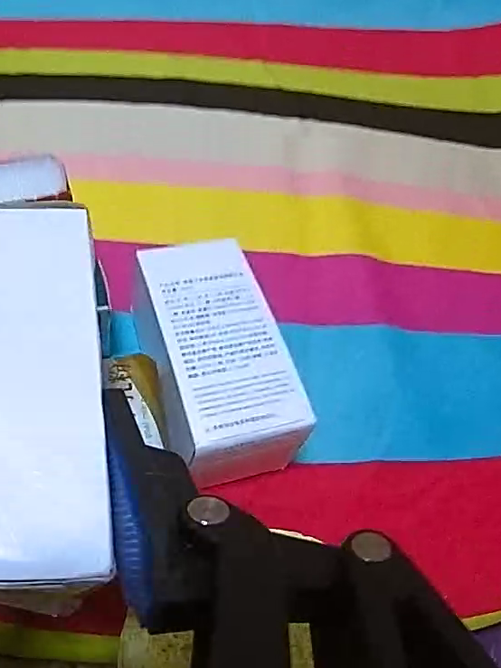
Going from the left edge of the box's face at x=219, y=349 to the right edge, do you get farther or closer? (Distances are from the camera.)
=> farther
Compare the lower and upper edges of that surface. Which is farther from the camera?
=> upper
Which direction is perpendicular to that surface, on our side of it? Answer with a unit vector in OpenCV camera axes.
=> (0.22, -0.59, -0.78)
